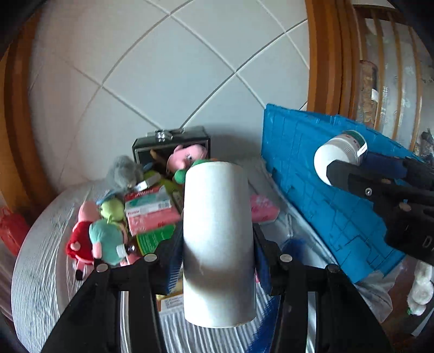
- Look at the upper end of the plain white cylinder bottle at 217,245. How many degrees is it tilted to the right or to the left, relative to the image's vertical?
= left by 1 deg
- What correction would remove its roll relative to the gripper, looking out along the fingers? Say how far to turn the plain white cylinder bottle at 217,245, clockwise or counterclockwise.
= turn it CW by 1 deg
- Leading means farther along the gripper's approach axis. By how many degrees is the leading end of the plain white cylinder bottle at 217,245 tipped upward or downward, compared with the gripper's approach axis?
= up by 51 deg
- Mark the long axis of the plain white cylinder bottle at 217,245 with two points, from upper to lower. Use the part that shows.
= 216,161 and 219,328
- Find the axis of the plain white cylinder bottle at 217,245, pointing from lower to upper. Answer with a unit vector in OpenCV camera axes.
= x=-0.02, y=-0.90, z=0.43
